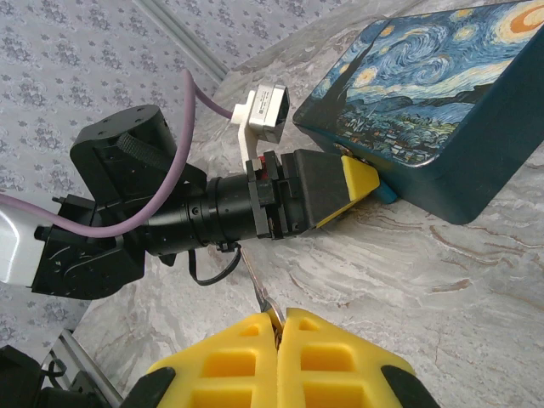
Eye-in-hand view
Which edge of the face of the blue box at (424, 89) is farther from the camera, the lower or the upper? the upper edge
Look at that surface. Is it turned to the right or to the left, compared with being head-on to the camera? to the left
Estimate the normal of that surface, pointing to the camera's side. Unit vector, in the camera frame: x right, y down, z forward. (-0.66, -0.51, -0.55)
